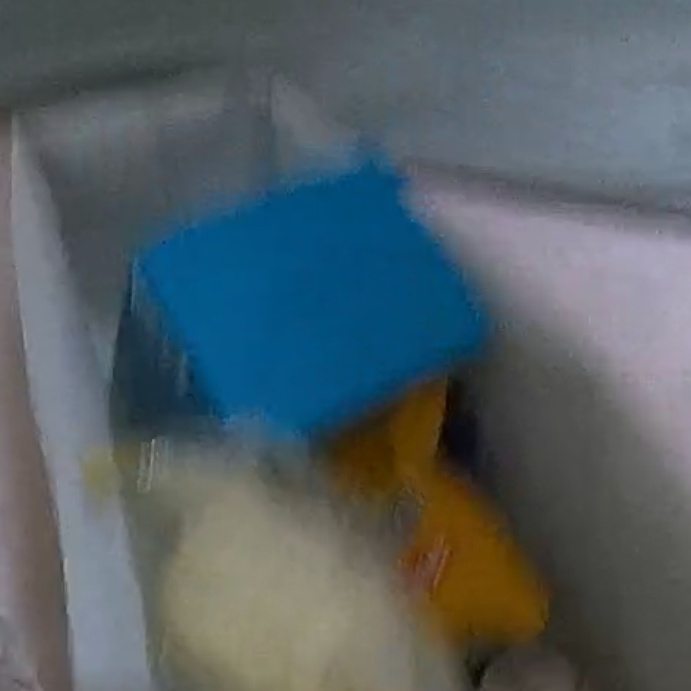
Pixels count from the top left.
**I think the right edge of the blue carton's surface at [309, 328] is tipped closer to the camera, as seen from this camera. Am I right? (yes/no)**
no

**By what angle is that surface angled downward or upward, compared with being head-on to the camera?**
up by 42°

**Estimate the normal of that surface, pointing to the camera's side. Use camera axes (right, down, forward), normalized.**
x=0.31, y=-0.63, z=-0.71

